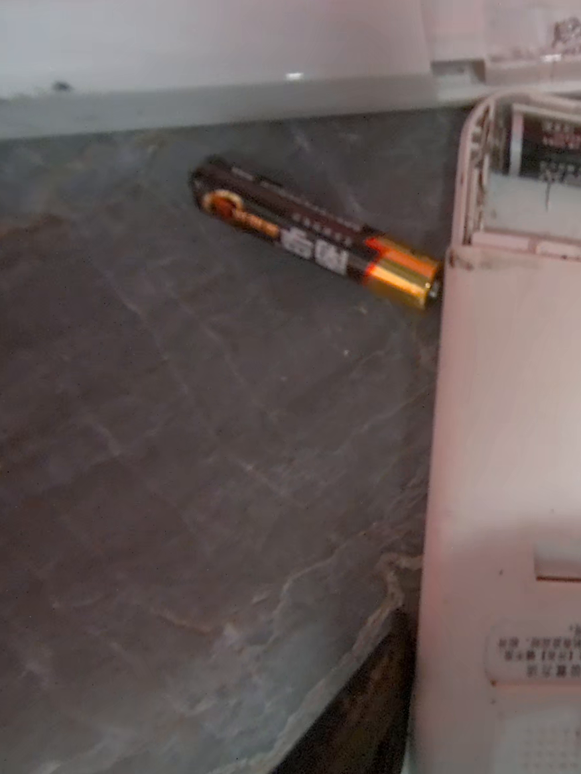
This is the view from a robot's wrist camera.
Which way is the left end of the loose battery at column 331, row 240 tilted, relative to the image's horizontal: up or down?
Up
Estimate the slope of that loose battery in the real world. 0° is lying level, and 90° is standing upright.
4°
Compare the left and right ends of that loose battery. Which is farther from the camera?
The left end
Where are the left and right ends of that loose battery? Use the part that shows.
column 189, row 176 and column 441, row 289
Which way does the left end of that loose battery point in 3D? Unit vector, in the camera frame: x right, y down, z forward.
x=-0.84, y=-0.38, z=0.40
